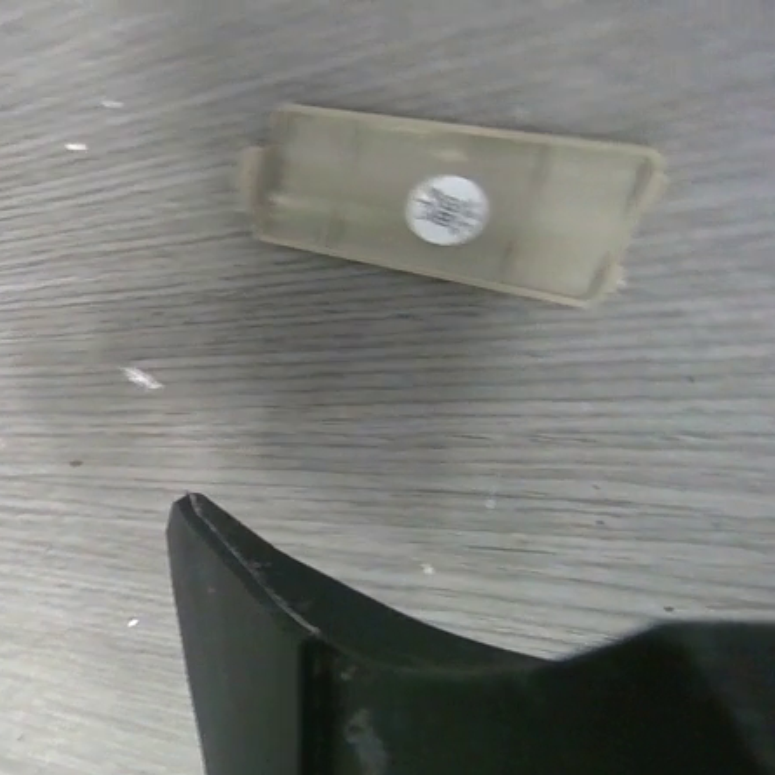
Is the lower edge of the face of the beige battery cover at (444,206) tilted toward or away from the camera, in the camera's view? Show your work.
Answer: Normal (right, down, forward): x=-0.17, y=0.34, z=-0.92
Result: Away from the camera
